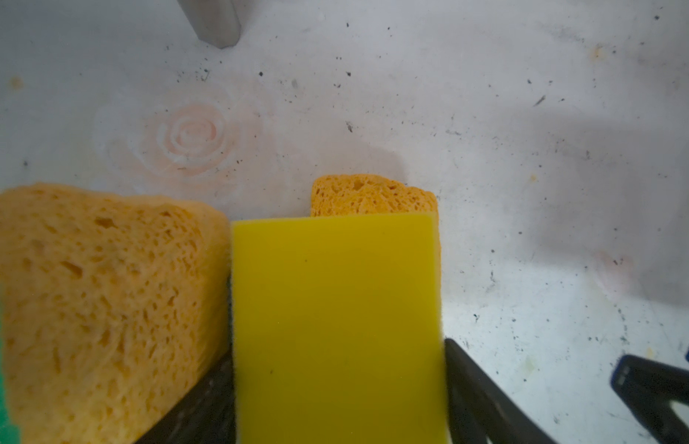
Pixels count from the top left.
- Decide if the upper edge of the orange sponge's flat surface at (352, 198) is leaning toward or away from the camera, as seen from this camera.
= Away from the camera
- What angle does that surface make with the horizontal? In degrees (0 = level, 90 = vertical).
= 7°
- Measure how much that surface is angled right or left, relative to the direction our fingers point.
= Right by 4°
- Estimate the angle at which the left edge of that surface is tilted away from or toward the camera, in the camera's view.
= Toward the camera by 6°
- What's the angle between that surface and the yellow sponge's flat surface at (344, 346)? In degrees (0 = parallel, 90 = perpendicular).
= 5°
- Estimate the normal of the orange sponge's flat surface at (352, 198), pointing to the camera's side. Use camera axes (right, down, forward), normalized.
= x=0.06, y=-0.11, z=-0.99
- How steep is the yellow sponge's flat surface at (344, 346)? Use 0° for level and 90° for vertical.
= 3°
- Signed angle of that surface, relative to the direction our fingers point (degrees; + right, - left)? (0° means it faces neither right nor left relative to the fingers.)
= 5
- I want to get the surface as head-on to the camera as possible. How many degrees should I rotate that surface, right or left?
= Turn it left by 5°
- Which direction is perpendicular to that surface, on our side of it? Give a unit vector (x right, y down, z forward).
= x=0.08, y=-0.02, z=-1.00
